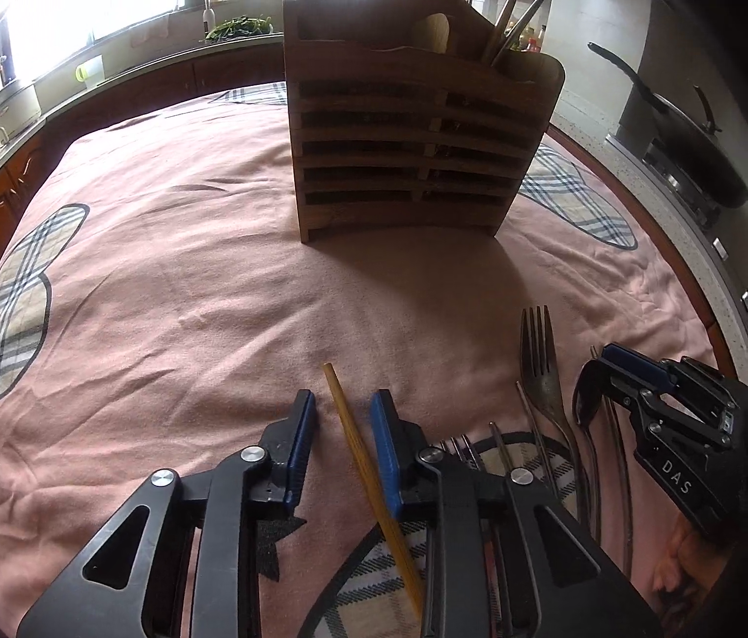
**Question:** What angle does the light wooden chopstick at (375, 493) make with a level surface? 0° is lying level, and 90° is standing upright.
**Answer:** 1 deg.

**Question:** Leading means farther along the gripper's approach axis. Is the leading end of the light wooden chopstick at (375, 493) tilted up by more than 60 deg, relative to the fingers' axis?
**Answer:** No.

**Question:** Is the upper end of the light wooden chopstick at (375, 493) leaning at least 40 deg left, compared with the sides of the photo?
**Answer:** No.

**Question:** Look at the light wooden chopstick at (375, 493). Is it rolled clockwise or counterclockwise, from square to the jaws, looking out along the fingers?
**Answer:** Counterclockwise.

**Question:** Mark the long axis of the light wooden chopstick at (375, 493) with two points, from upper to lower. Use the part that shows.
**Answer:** (326, 363) and (427, 617)

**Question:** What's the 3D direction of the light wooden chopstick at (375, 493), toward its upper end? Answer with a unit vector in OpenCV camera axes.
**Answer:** x=-0.39, y=-0.81, z=0.44

